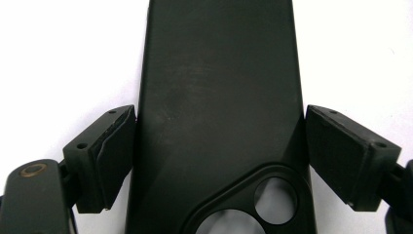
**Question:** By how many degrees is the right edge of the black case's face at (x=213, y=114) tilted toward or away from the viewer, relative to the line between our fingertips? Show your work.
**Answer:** Normal (right, down, forward): (0.03, -0.23, -0.97)
Line between the fingertips: (1.00, 0.00, 0.00)
Result: 2 deg away

